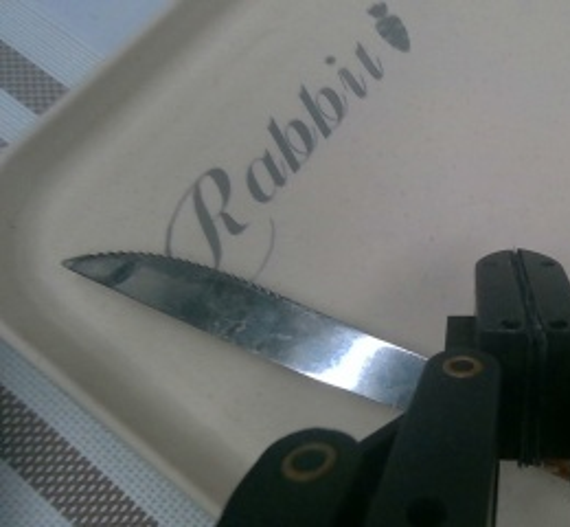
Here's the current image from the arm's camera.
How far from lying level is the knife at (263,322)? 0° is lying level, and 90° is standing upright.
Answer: 1 degree
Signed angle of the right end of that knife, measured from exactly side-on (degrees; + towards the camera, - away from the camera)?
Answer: 27
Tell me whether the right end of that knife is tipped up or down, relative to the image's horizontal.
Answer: down
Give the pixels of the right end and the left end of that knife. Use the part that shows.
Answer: (415,386) and (77,243)
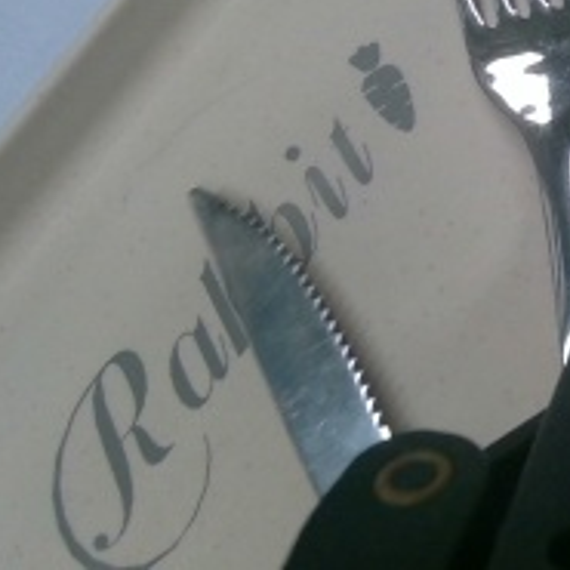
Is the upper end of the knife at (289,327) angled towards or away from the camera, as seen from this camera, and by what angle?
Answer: away by 18 degrees
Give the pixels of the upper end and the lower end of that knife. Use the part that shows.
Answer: (211,183) and (365,467)
